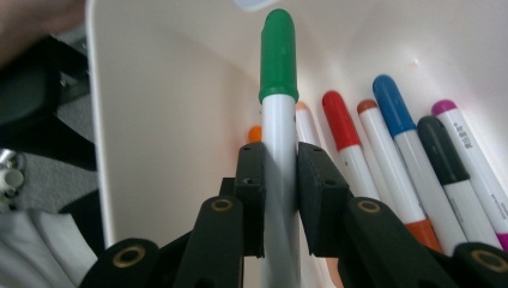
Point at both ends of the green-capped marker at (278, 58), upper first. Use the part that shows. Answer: (280, 8) and (277, 102)
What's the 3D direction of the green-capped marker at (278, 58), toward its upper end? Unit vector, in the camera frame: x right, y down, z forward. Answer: [0.07, -0.95, 0.32]
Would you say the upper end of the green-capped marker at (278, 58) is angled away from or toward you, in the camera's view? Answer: away
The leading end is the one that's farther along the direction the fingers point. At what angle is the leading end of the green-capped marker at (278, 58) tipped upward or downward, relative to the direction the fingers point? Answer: up by 54°
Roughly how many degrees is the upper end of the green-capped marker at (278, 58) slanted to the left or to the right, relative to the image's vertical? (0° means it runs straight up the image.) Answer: right by 2°
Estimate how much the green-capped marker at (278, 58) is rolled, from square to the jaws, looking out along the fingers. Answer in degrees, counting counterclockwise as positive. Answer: -4
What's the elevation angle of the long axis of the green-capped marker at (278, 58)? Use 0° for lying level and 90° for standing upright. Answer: 4°
